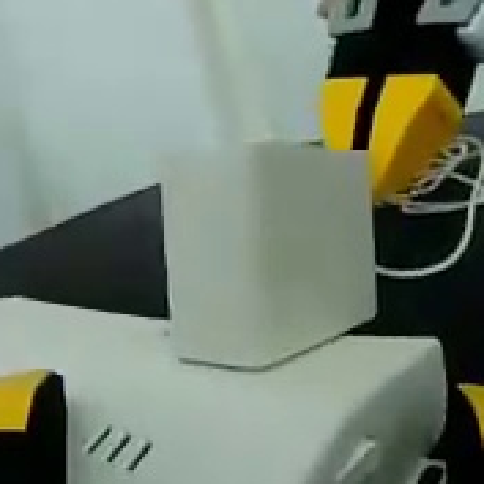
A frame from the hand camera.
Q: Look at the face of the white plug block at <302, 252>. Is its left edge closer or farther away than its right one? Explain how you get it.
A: Normal (right, down, forward): x=0.73, y=-0.04, z=-0.69
Result: Closer
